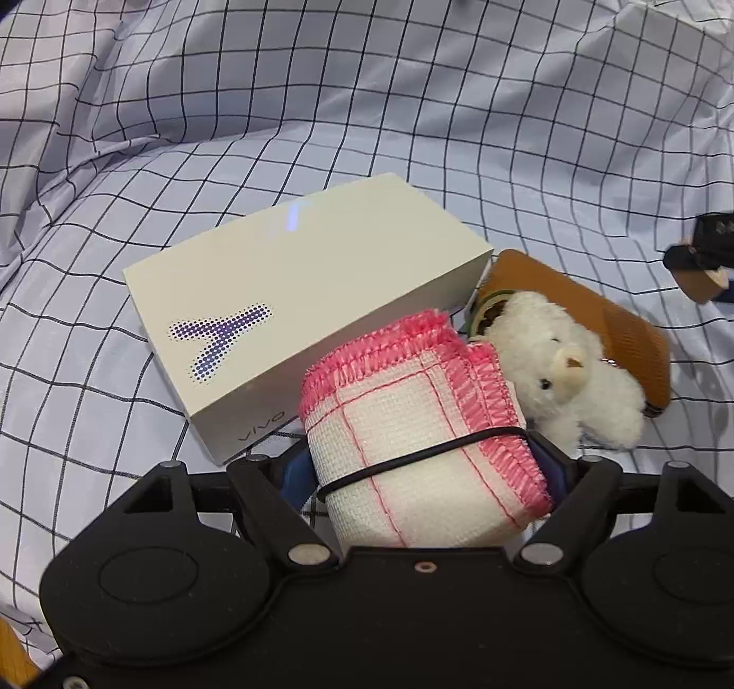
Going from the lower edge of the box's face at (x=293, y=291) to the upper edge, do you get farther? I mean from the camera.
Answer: yes
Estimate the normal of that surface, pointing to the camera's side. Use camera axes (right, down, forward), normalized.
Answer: (0.15, -0.58, -0.80)
